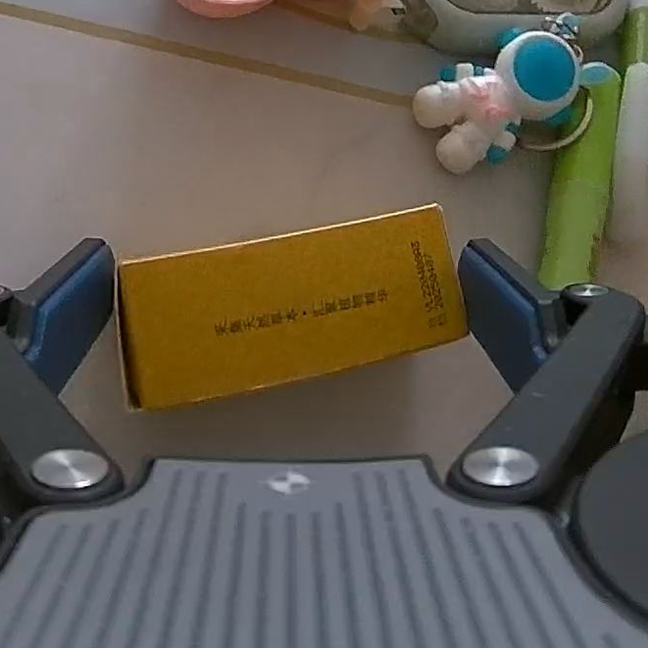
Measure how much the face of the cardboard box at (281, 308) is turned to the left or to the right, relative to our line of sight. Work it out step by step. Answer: Normal (right, down, forward): [0.19, -0.02, -0.98]
Result: 8 deg right
